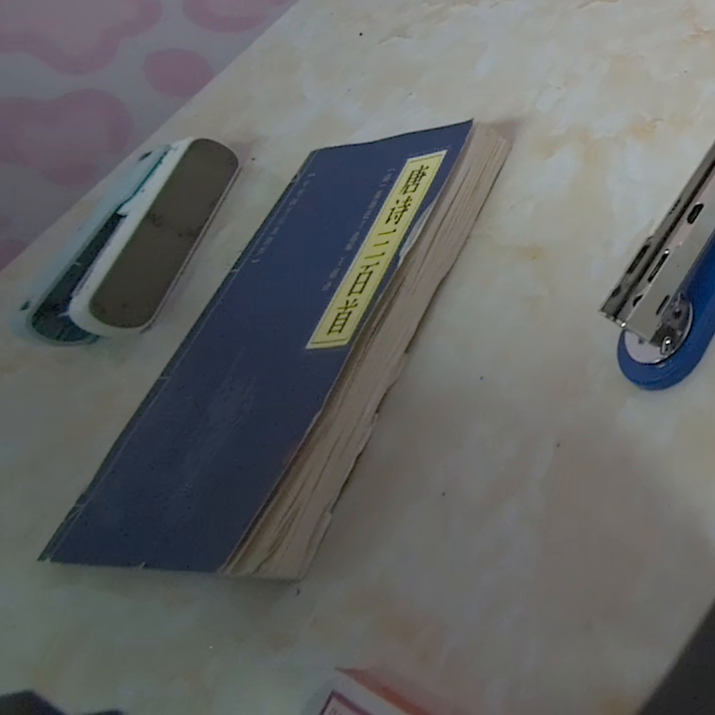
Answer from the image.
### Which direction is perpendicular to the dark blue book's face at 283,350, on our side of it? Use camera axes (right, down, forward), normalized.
(-0.77, -0.37, -0.52)

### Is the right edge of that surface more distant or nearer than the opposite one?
Nearer

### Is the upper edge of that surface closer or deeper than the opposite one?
Deeper

